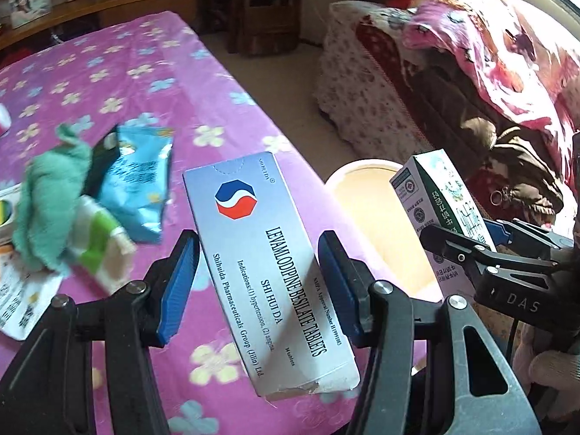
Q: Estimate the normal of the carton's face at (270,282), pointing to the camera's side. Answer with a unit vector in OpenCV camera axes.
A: (0.16, -0.31, -0.94)
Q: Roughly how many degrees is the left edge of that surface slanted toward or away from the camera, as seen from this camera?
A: 6° toward
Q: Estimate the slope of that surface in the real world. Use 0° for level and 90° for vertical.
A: 12°
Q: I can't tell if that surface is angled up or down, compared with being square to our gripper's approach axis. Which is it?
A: up
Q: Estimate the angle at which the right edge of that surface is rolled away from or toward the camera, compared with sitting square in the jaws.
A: 2° away
